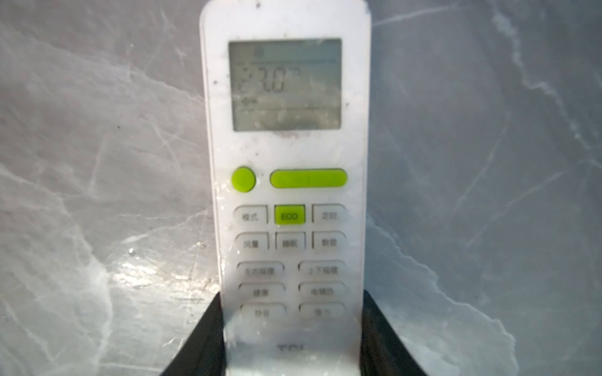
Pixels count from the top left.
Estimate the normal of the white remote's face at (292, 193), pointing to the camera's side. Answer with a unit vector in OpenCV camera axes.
x=0.04, y=0.16, z=-0.99
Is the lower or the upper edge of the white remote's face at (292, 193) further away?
Lower
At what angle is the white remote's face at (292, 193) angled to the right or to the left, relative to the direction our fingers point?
0 degrees
